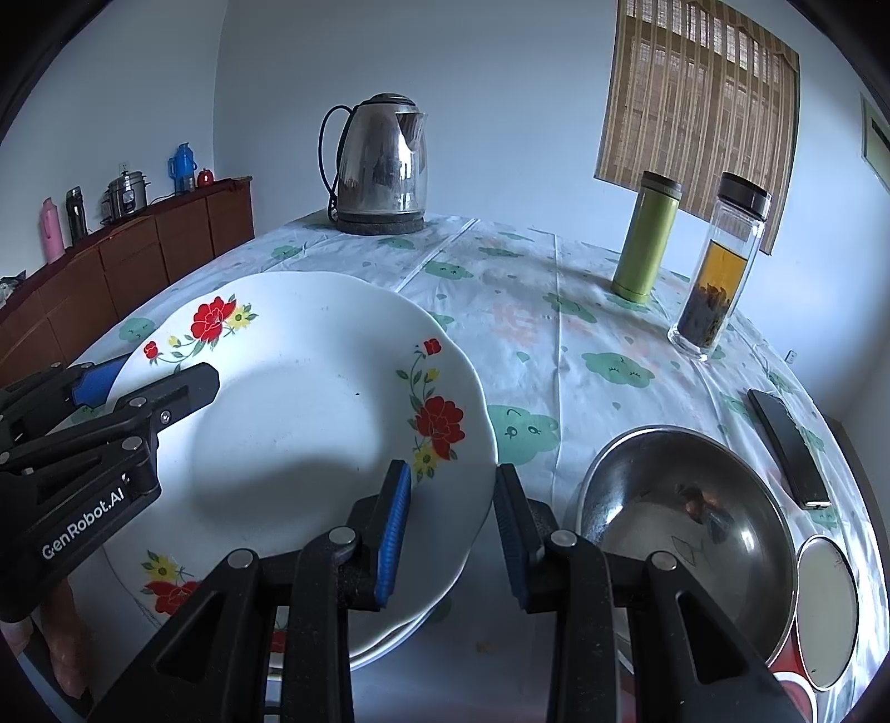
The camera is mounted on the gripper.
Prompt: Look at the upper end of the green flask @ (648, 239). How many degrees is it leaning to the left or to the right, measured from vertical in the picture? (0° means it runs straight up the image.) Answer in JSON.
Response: {"direction": "right", "degrees": 17}

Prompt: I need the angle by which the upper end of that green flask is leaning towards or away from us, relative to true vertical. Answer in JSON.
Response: {"direction": "away", "degrees": 1}

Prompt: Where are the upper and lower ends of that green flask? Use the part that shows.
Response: (664, 176) and (627, 300)

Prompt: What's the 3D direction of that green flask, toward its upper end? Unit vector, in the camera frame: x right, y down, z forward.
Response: [0.10, -0.81, -0.58]

